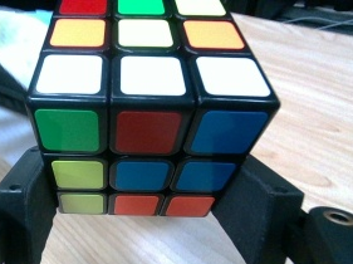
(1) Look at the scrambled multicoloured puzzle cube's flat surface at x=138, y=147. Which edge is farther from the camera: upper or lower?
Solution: Lower
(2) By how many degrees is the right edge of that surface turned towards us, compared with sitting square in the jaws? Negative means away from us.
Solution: 0
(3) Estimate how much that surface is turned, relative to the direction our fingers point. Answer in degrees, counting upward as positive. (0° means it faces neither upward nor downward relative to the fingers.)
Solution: -33
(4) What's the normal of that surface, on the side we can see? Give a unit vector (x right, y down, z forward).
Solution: x=0.16, y=0.73, z=-0.66
